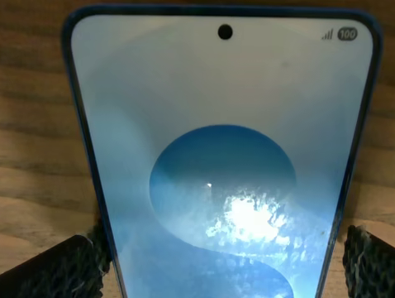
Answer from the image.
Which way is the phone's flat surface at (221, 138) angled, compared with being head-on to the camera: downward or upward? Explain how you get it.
Normal (right, down, forward): [-0.08, 0.40, -0.91]
Result: Downward.
